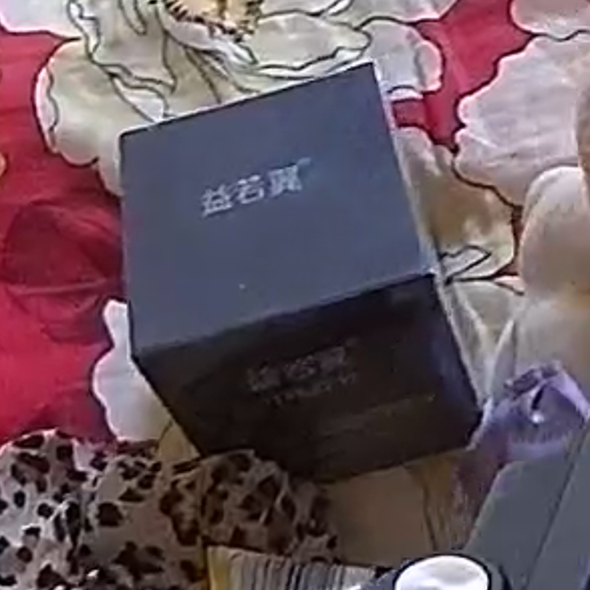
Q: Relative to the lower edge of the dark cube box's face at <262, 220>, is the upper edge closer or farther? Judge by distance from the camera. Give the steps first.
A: Normal (right, down, forward): [-0.28, -0.57, -0.77]
Result: farther
